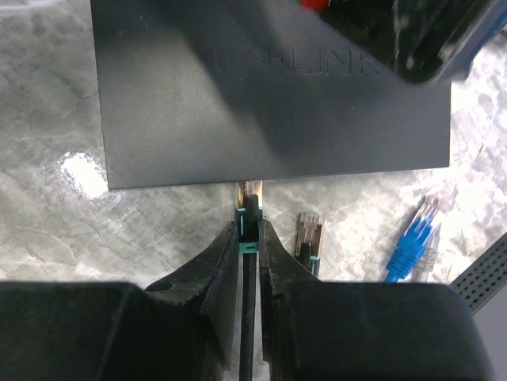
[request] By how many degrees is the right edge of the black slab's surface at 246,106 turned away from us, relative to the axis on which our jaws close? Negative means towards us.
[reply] 12
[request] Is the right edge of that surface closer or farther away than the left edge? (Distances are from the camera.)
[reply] farther away
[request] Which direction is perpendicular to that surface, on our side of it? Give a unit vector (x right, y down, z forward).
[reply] (0.18, 0.17, -0.97)
